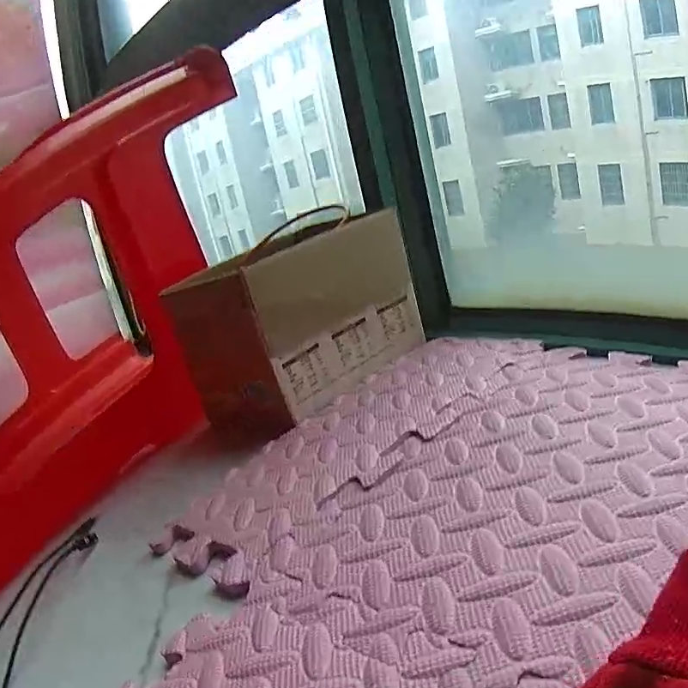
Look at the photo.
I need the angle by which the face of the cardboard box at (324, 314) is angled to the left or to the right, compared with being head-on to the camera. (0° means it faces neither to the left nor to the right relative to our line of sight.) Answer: 39 degrees right
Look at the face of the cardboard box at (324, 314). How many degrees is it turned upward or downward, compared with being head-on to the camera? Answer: 3 degrees up
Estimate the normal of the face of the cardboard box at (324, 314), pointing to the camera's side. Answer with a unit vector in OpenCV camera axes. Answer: [0.65, 0.00, -0.76]
